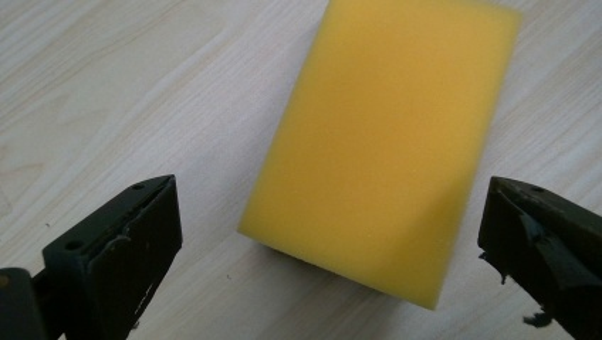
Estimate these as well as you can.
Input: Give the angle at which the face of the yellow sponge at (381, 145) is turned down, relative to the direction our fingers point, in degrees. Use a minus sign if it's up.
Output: -26
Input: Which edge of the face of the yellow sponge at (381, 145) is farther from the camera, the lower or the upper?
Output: The upper edge
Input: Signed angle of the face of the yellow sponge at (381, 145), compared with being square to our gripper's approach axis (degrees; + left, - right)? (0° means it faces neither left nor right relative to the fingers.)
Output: 3
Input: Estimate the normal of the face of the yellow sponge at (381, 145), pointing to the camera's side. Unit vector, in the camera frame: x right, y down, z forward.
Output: x=-0.05, y=-0.15, z=-0.99
